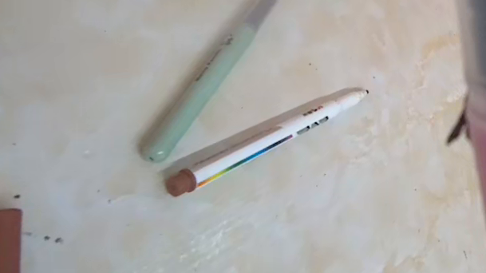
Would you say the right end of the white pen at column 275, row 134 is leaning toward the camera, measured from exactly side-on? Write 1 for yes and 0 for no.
0
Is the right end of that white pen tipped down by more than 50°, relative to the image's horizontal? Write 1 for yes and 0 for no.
0
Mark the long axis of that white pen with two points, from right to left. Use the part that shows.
column 366, row 88 and column 166, row 188
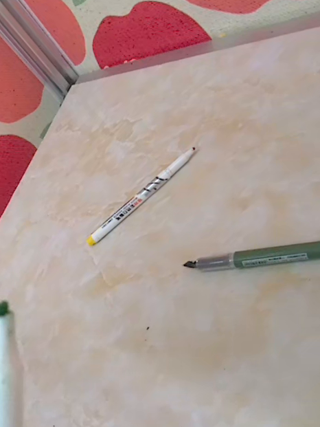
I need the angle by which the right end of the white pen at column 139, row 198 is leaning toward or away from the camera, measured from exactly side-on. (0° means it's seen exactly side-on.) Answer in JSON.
{"direction": "toward", "degrees": 5}
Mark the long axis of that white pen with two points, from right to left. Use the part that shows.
column 196, row 148 and column 87, row 243
